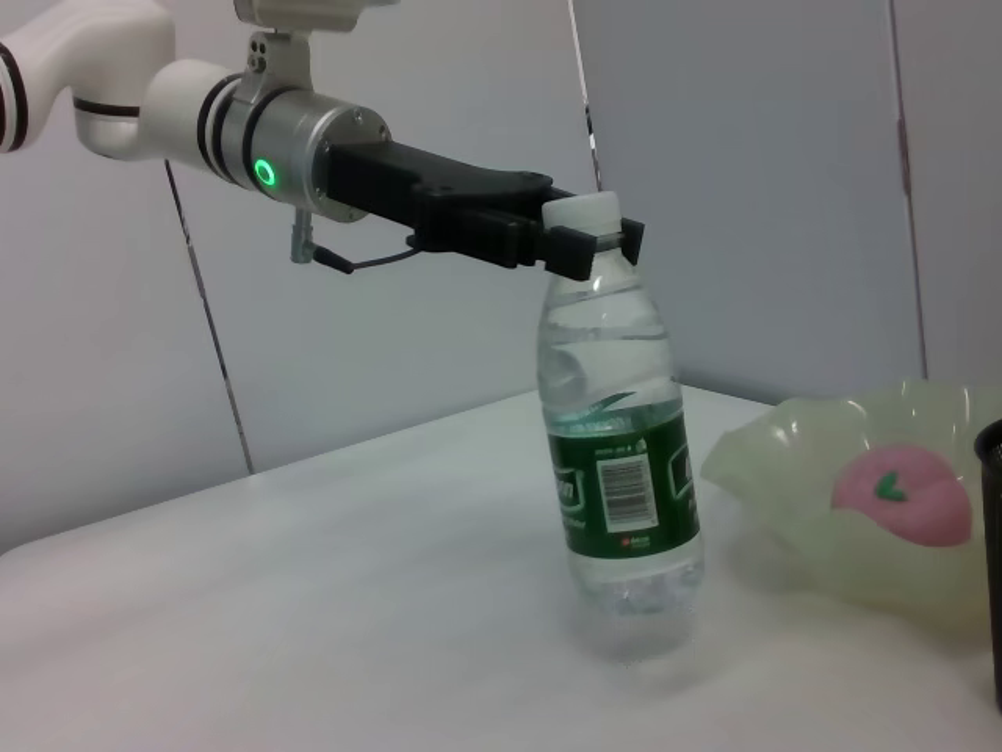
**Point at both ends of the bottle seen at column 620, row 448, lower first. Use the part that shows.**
column 654, row 653 and column 588, row 252

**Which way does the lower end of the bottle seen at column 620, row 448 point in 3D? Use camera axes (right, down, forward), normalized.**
(0.17, 0.98, 0.11)

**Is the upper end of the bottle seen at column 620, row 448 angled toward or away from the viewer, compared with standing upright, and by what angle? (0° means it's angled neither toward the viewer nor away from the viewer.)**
7° away from the viewer.

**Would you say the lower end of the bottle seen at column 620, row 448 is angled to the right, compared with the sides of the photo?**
Yes.

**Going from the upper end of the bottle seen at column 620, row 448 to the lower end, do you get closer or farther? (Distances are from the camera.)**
Farther.

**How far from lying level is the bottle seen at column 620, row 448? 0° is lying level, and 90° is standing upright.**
83°.

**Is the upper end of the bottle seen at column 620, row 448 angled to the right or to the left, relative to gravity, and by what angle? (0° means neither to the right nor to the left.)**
0°.

